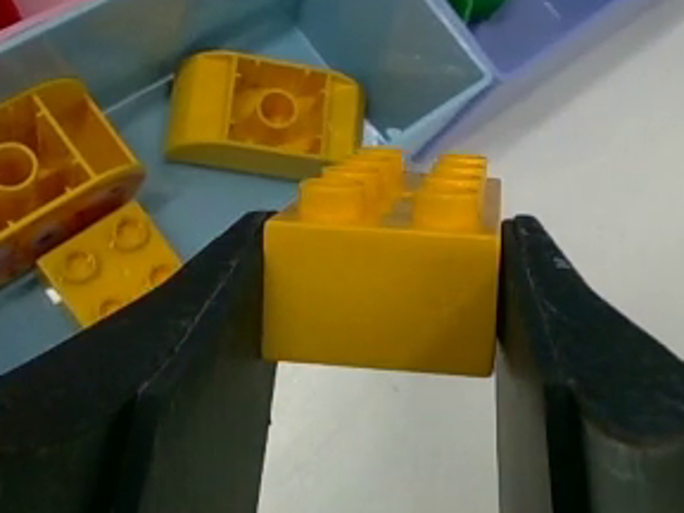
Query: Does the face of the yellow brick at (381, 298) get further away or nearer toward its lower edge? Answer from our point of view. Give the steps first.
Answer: Normal (right, down, forward): x=-0.15, y=0.30, z=-0.94
Result: further away
